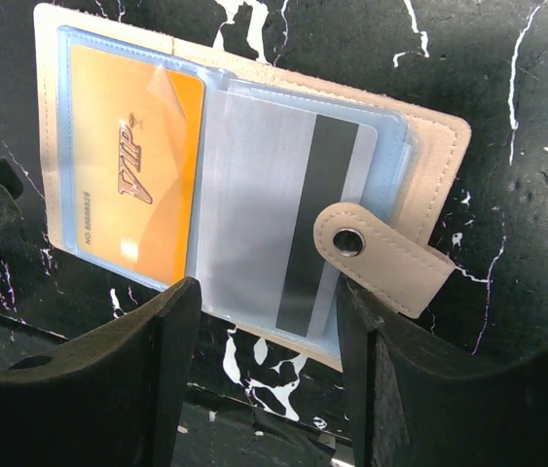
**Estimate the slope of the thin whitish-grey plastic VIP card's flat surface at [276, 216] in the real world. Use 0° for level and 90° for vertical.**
2 deg

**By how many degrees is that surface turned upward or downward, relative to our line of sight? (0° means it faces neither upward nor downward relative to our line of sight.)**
downward by 22 deg

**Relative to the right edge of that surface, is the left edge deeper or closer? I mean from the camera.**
deeper

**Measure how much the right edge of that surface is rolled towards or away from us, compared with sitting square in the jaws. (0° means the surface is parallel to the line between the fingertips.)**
towards us by 21 deg

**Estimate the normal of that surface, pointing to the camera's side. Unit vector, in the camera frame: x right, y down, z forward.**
(-0.37, 0.39, -0.84)

